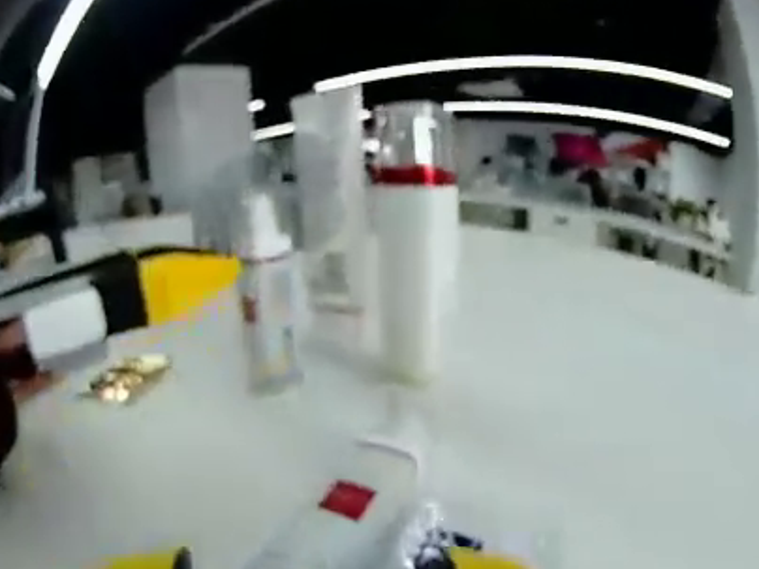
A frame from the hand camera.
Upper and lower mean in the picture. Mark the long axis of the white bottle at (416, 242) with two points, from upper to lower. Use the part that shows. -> (411, 102) and (412, 383)
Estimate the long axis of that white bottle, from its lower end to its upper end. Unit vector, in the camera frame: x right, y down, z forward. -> (0.00, -0.98, -0.20)
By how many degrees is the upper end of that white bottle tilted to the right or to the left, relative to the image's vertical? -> 0 deg.
